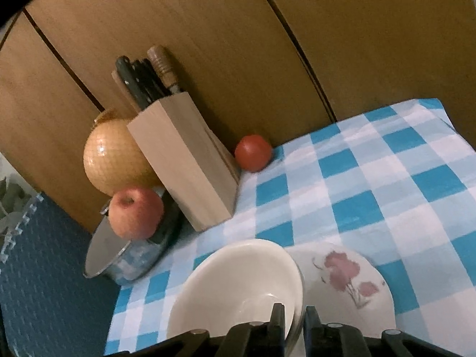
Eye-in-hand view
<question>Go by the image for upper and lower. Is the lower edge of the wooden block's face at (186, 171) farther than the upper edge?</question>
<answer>Yes</answer>
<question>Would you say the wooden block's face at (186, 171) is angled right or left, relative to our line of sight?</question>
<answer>Left</answer>
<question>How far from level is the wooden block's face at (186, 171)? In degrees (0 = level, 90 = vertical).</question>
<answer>77°</answer>
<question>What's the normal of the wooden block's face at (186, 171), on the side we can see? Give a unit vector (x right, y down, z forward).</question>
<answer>(-0.18, 0.38, -0.91)</answer>
